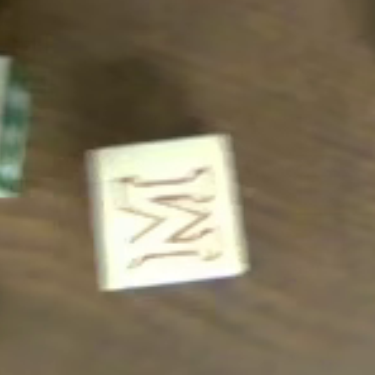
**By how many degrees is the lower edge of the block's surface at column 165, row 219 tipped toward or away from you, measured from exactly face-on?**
3° toward

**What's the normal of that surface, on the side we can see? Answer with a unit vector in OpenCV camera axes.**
(0.01, -0.08, -1.00)

